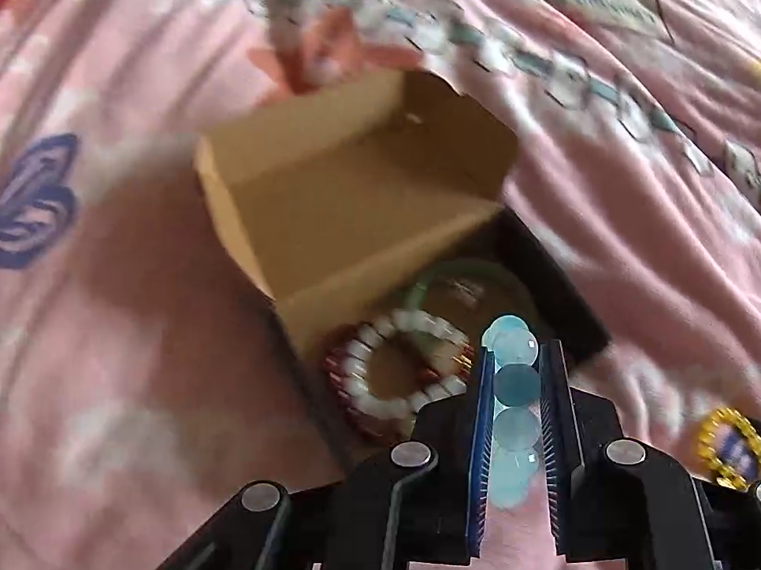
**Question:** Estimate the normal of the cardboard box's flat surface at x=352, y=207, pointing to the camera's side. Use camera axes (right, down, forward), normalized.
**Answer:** [-0.07, -0.57, -0.82]

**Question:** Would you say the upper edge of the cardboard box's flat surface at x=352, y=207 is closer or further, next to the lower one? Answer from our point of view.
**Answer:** further

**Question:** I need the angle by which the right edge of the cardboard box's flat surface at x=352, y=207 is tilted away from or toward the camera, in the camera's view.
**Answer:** 8 degrees toward

